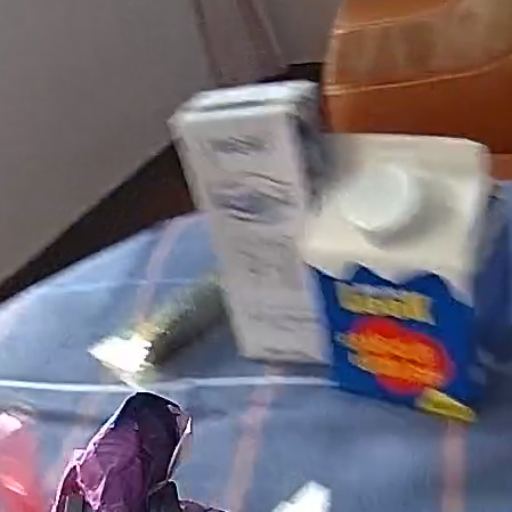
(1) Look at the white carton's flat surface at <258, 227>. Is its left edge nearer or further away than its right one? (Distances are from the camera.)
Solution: Further away
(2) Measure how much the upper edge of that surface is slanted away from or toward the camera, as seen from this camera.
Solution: 30 deg toward
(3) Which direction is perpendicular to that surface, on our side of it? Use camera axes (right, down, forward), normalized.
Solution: [-0.40, 0.49, -0.78]
